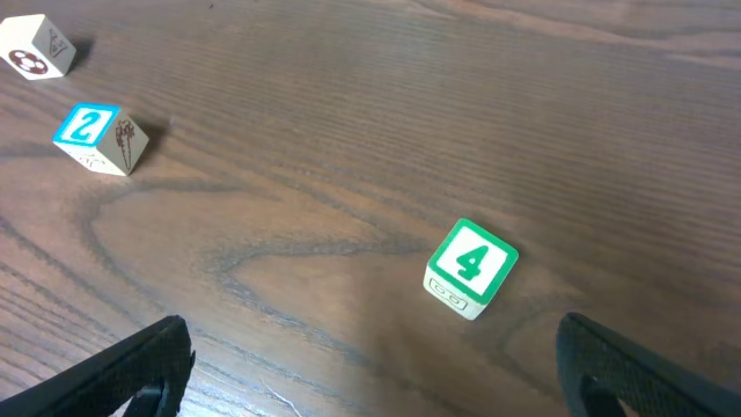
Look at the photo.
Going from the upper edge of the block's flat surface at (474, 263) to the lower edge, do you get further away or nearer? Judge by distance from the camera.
Nearer
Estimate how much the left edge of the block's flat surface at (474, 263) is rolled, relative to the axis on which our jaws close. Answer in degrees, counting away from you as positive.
6
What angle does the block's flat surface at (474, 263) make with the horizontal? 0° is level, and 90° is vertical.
2 degrees
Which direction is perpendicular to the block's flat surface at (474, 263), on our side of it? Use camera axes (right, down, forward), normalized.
(-0.10, -0.44, -0.89)
